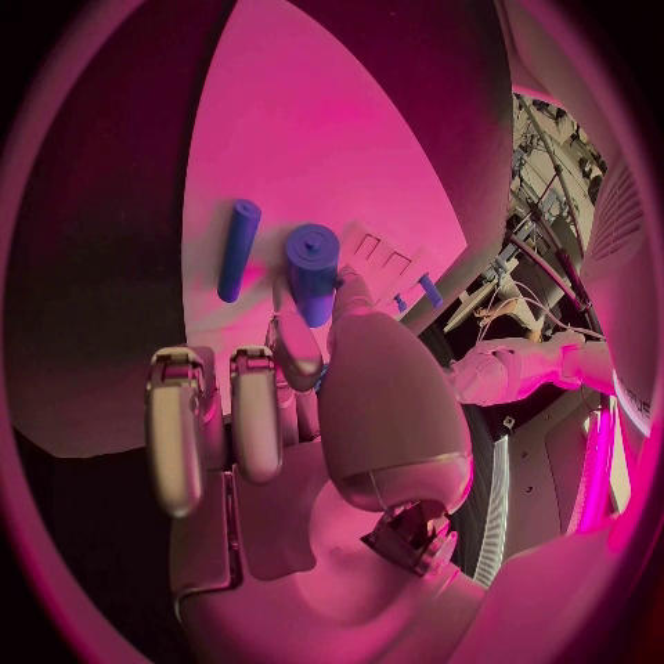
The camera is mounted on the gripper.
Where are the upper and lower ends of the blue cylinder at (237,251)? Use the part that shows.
(250,201) and (226,301)
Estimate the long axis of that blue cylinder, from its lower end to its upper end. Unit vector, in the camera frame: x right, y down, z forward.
(0.54, -0.56, -0.63)
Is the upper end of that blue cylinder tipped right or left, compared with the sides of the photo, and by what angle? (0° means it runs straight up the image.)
14 deg right
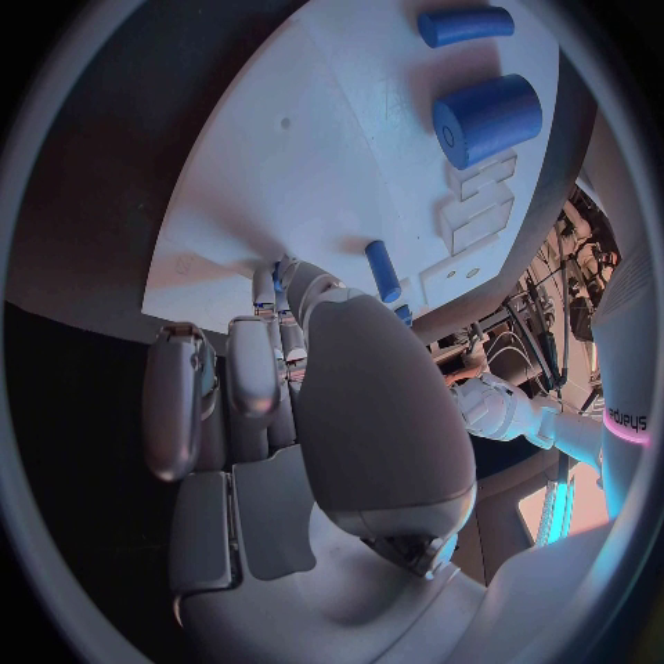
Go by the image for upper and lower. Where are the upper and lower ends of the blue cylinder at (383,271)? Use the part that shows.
(372,242) and (393,300)
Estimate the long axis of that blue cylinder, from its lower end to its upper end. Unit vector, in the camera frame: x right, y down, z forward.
(-0.22, -0.89, 0.39)
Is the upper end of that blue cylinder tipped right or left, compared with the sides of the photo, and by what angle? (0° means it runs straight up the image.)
20 deg left
